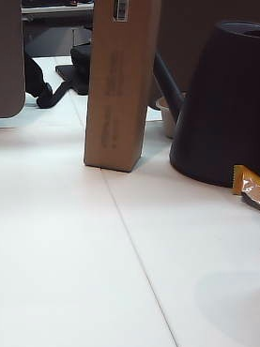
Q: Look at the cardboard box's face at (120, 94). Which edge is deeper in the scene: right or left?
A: left
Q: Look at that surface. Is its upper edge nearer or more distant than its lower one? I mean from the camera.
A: nearer
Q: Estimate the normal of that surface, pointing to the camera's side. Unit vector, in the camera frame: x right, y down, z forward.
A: (-0.23, 0.42, -0.88)
